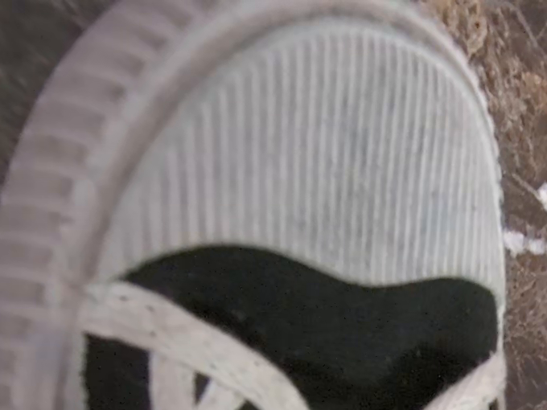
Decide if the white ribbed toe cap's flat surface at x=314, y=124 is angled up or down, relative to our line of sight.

up

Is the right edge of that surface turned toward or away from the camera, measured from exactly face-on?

away

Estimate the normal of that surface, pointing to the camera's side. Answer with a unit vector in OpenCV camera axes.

(0.37, -0.10, -0.92)

